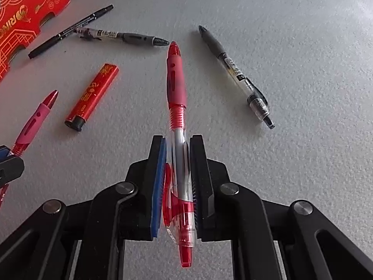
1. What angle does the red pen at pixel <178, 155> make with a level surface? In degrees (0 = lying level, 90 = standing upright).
3 degrees.
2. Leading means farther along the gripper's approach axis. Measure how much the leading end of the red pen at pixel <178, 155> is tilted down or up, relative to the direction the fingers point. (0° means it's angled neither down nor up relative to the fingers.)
38 degrees up.
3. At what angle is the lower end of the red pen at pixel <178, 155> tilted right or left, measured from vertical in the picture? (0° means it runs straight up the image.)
2 degrees right.
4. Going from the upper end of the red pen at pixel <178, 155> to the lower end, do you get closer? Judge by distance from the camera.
Yep.
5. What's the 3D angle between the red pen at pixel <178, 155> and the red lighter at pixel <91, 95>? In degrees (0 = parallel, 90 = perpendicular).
22 degrees.
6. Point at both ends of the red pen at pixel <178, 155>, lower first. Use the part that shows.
<183, 267> and <174, 42>
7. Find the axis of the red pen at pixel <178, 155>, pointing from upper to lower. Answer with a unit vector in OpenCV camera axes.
x=0.05, y=0.92, z=-0.39
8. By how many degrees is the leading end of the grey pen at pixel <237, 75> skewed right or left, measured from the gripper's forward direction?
24 degrees left.
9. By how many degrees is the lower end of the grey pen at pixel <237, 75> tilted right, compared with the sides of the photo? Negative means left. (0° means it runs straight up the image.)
37
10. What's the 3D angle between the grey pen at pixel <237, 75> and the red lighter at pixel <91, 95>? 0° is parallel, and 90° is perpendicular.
41 degrees.
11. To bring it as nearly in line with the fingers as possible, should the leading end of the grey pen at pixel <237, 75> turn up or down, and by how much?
Turn it 32 degrees down.
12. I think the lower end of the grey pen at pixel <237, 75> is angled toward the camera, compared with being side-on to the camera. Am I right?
Yep.
